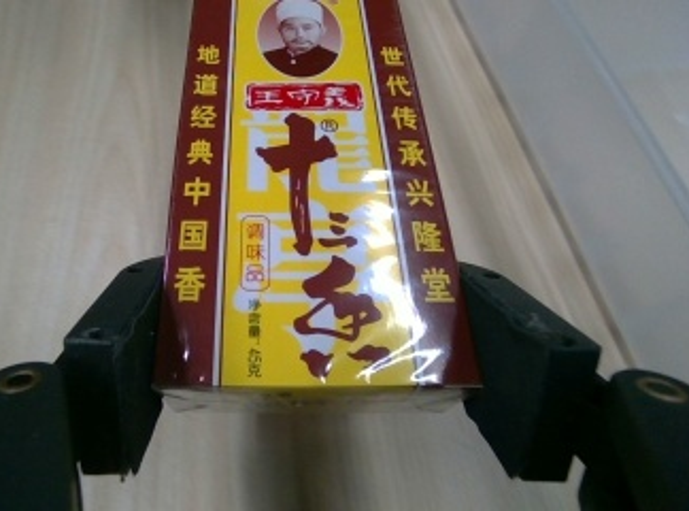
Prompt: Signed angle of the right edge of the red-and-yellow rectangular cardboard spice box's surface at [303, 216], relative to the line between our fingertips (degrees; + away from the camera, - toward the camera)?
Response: -1

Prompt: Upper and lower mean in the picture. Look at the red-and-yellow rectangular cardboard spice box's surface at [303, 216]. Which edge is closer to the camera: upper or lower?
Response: lower

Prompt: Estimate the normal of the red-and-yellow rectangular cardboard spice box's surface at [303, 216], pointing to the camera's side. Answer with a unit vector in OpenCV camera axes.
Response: x=0.15, y=-0.43, z=-0.89

